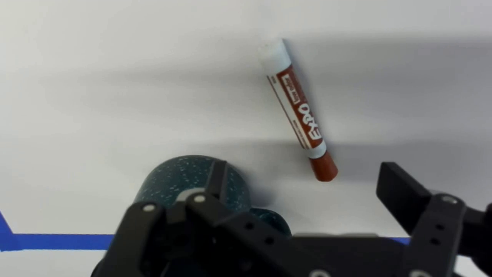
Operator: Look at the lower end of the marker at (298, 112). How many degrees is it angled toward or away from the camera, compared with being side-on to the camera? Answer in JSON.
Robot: {"direction": "away", "degrees": 29}
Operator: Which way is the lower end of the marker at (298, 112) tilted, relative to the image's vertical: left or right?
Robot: Right.
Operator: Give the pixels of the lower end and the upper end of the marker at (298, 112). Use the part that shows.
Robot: (330, 180) and (266, 42)
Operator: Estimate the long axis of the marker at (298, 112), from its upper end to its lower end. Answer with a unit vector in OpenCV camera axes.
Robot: x=0.46, y=0.77, z=0.45
